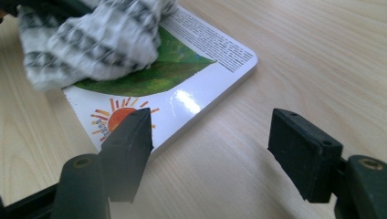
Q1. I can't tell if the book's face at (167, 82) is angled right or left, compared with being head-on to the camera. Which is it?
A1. Left

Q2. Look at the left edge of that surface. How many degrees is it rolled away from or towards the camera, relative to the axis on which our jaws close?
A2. 9 degrees away from the camera

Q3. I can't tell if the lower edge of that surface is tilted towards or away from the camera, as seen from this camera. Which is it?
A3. Towards the camera

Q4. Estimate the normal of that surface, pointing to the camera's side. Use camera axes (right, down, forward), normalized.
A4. [-0.14, -0.48, -0.87]

